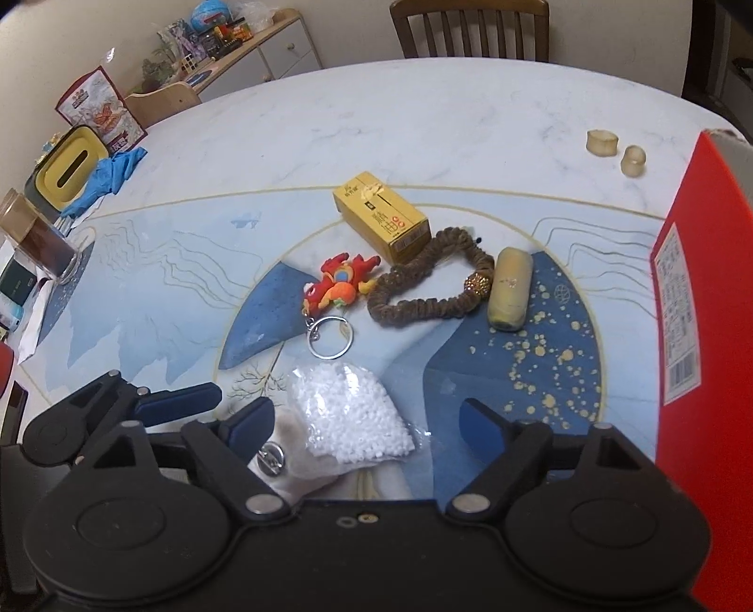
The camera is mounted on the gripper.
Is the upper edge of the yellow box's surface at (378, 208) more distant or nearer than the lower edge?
more distant
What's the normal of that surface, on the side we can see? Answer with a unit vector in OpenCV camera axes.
[-0.25, -0.47, -0.85]
